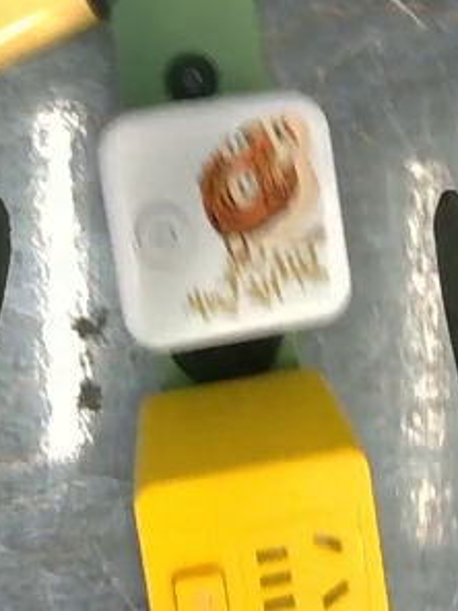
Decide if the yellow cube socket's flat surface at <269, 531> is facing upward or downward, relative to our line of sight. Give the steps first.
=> Normal (right, down, forward): (0.08, 0.26, -0.96)
Result: Down.
